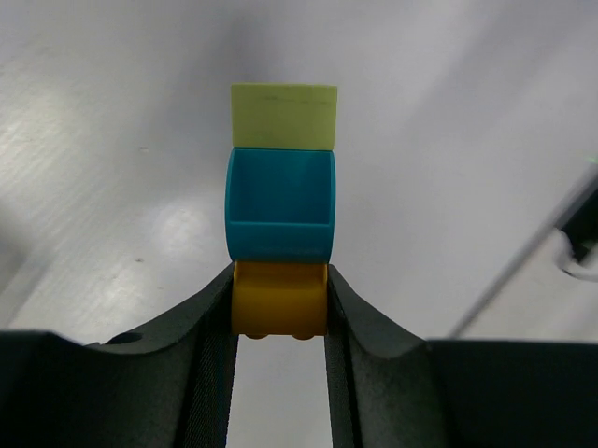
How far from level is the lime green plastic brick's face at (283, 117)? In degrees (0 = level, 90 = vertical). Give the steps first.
Normal (right, down, forward): x=0.02, y=0.36, z=-0.93
Up: x=0.40, y=0.33, z=-0.86
Result: 23°
